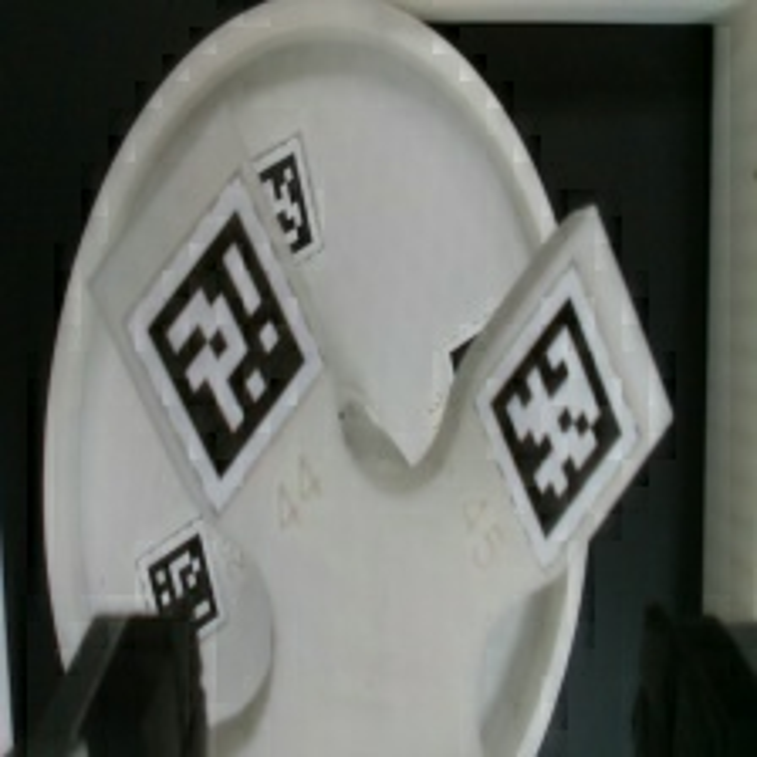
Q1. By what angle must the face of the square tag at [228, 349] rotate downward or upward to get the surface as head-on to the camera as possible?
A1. turn it upward by 5 degrees

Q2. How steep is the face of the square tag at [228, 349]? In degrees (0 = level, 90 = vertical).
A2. 1 degree

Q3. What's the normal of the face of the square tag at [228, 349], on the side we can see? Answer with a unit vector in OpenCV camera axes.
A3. x=0.12, y=0.11, z=-0.99

